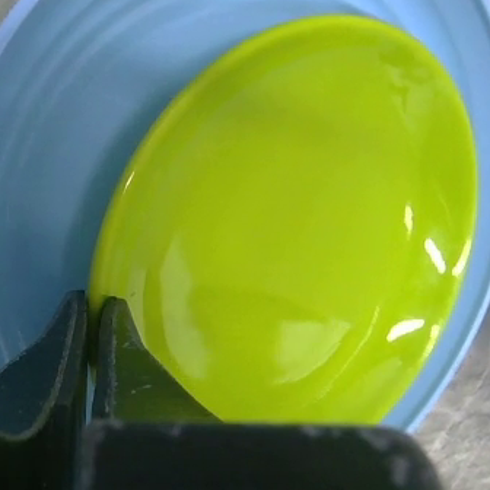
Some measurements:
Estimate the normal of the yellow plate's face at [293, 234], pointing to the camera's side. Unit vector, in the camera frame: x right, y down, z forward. [0.55, 0.29, -0.78]
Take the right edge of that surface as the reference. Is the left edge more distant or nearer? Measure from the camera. Nearer.
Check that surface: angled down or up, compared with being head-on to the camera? Down.
